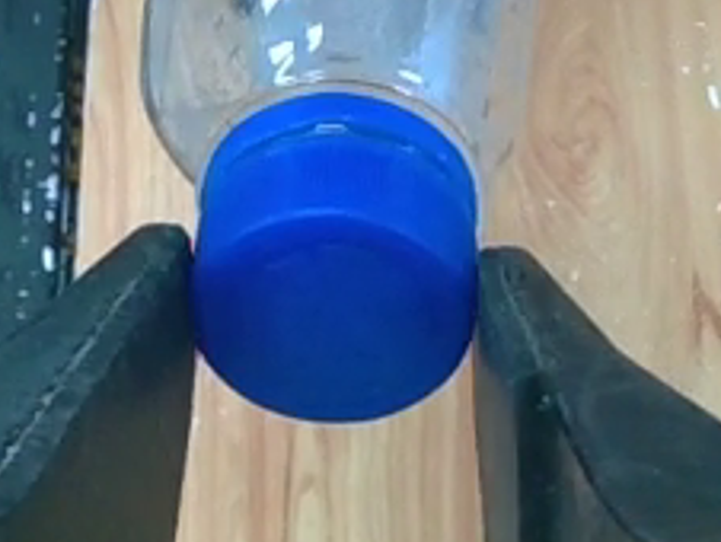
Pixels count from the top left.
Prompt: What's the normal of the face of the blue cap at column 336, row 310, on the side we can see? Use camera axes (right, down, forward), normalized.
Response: x=-0.06, y=0.58, z=-0.81

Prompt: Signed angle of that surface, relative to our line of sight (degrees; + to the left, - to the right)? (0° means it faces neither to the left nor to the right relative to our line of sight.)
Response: 5

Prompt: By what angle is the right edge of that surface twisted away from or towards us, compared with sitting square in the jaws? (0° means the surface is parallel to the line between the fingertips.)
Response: Towards by 2 degrees.

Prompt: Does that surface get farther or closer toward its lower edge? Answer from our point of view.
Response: Farther.

